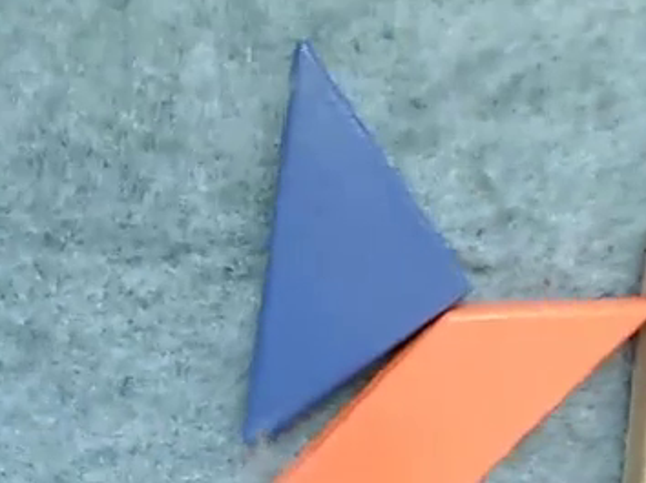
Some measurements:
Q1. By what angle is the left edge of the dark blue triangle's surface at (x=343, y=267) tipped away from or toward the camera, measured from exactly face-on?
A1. toward by 1 deg

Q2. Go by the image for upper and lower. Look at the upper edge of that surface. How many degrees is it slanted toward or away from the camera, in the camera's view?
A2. toward by 7 deg

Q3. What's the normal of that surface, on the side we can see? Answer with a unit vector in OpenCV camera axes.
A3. (-0.01, 0.09, -1.00)

